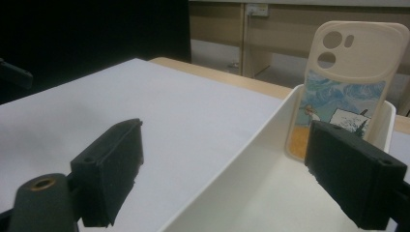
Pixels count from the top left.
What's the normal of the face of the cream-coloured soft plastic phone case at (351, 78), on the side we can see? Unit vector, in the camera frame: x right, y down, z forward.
(-0.58, 0.25, -0.77)

